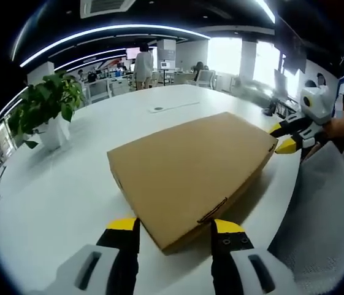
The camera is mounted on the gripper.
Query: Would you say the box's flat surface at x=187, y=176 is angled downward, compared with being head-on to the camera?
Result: nope
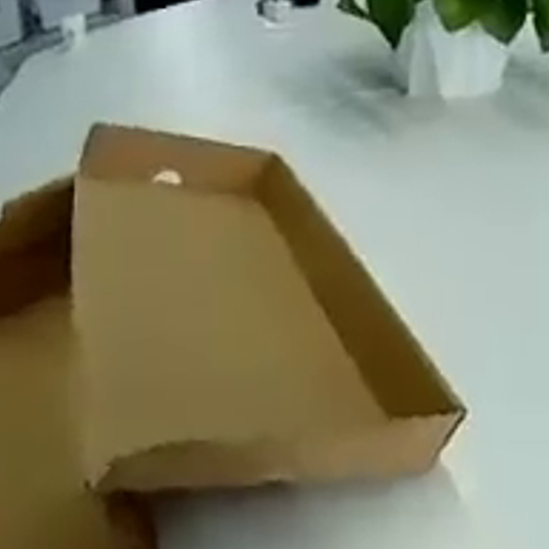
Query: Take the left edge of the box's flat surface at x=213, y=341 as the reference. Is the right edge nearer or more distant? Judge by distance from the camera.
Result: more distant
